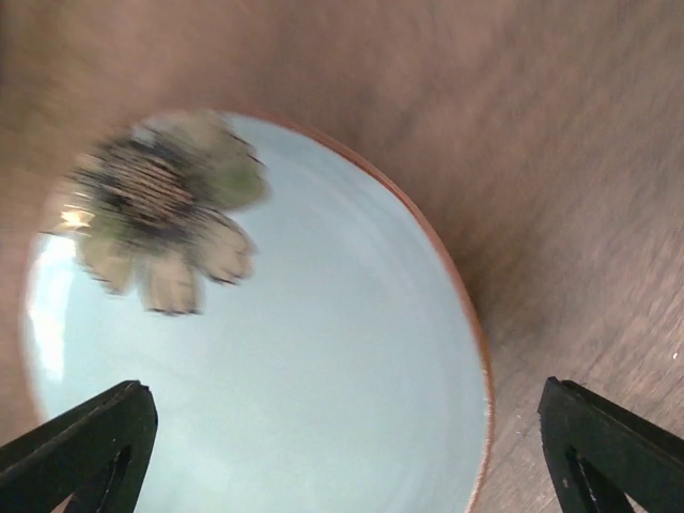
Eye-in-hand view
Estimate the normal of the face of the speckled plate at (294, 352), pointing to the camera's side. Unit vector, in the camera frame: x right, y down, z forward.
x=-0.36, y=0.15, z=-0.92

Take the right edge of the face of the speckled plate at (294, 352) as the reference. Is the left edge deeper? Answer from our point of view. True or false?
true

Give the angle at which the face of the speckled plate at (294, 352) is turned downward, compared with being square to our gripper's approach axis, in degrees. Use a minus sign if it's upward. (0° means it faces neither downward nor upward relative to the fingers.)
-16

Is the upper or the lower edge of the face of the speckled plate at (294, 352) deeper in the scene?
lower

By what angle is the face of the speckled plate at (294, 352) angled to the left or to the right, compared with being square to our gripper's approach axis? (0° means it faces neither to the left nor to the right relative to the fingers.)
left by 21°

